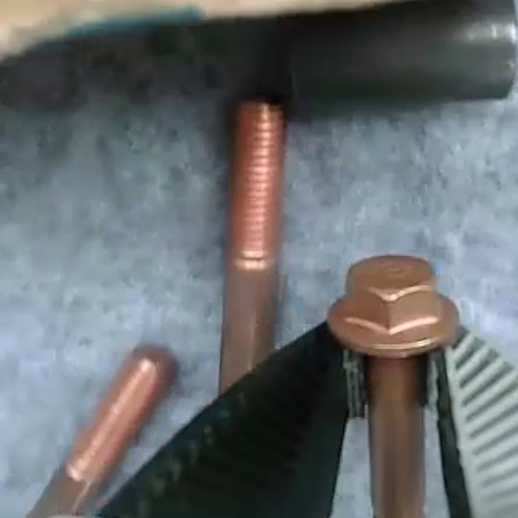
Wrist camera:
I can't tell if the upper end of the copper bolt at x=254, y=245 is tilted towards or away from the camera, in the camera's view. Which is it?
Towards

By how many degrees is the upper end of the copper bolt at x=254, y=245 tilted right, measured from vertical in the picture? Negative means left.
4

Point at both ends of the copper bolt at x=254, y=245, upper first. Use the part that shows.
x=263, y=101 and x=244, y=392

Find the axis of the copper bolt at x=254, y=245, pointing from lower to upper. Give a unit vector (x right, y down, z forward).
(0.06, -0.93, -0.36)

